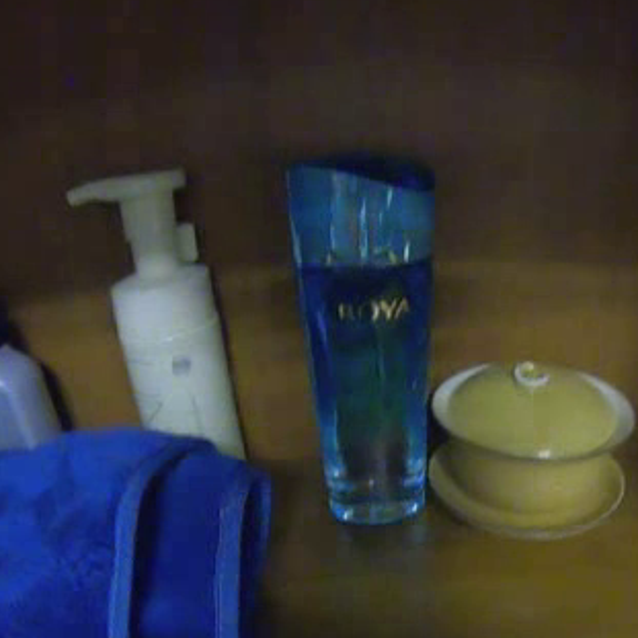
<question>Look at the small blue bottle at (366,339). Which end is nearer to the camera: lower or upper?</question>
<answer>Upper</answer>
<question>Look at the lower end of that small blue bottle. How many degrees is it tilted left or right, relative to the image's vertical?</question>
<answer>4° right</answer>
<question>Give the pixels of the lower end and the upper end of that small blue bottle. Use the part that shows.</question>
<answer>(383,523) and (355,157)</answer>
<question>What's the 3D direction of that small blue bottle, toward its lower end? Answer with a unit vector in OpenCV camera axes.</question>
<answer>(0.11, 0.90, 0.42)</answer>
